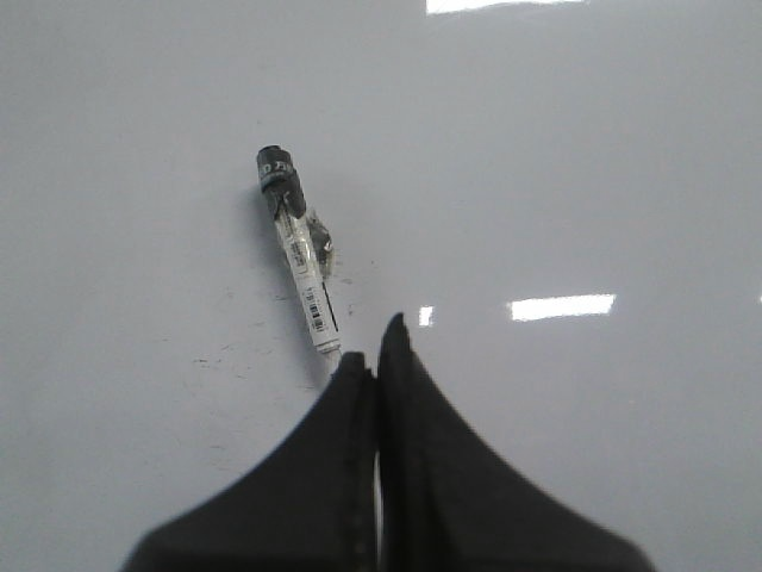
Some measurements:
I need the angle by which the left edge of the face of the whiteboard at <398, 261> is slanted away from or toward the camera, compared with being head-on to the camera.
2° toward the camera
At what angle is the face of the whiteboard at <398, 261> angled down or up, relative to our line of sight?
9° up
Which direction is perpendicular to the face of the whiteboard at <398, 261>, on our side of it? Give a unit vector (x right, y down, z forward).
x=0.00, y=-0.11, z=-0.99
